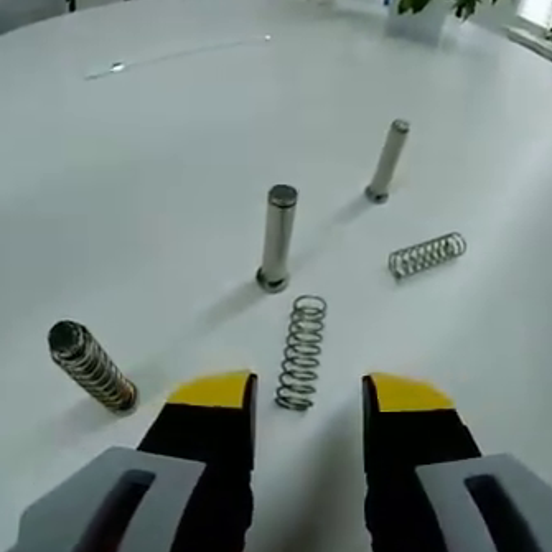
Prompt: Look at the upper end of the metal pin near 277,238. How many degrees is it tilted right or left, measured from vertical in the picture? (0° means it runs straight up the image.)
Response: 7° right

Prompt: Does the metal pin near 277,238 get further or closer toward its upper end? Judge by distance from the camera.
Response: closer

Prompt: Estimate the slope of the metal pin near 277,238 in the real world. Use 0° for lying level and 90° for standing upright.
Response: 89°

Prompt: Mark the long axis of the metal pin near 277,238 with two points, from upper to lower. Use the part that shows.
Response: 284,185 and 271,292

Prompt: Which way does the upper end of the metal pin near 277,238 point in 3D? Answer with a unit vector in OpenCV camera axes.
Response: x=0.07, y=-0.58, z=-0.81

